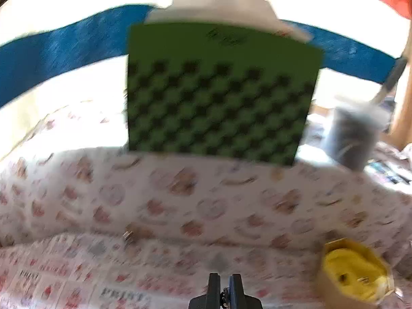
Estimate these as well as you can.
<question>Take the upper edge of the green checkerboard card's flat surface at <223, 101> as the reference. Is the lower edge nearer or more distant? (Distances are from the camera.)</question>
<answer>More distant</answer>
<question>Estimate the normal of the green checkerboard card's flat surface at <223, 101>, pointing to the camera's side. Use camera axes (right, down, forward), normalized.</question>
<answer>x=-0.03, y=0.41, z=-0.91</answer>
